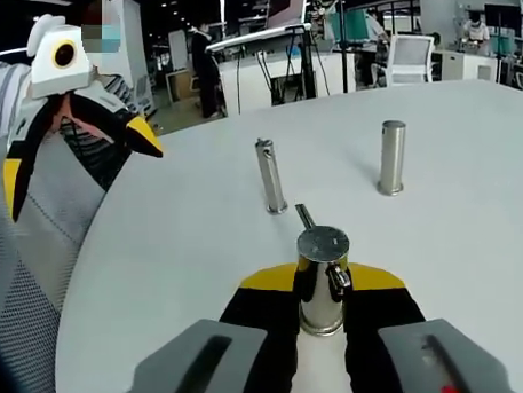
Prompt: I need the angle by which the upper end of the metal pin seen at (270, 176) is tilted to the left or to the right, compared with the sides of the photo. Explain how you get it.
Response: Ends: upper (262, 138); lower (278, 213)
Result: 12° left

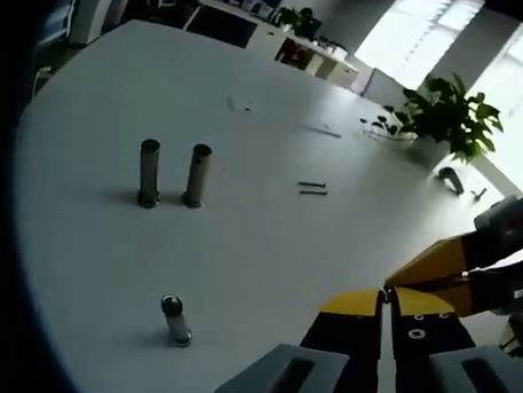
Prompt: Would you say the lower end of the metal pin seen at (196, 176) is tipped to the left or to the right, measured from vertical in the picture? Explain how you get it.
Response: Ends: lower (191, 207); upper (204, 144)
Result: left

